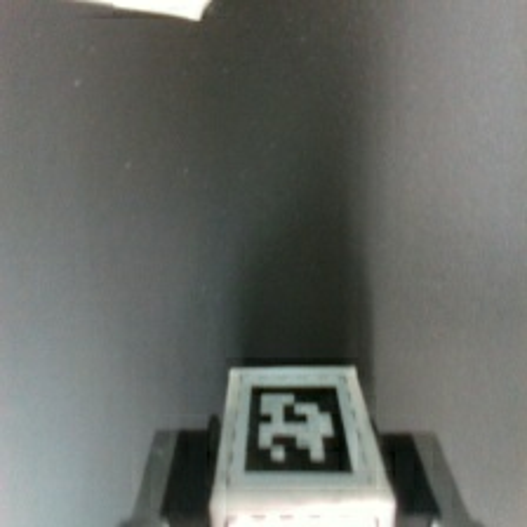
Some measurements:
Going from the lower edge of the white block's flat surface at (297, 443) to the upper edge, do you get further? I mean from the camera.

Yes.

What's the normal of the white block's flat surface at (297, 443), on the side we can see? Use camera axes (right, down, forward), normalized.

[0.03, -0.96, -0.29]

